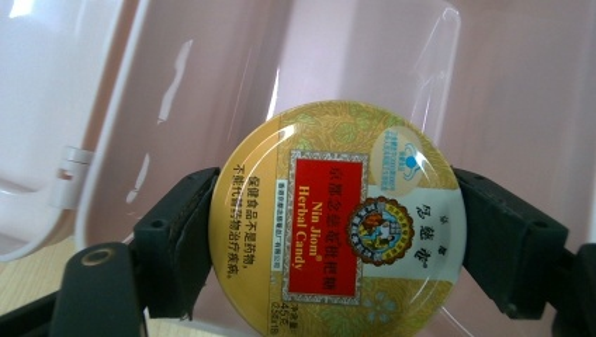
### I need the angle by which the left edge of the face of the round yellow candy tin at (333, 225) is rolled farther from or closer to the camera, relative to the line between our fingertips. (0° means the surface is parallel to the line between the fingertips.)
farther from the camera by 2°

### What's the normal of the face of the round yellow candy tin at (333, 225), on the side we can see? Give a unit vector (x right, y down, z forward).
[-0.03, -0.05, -1.00]

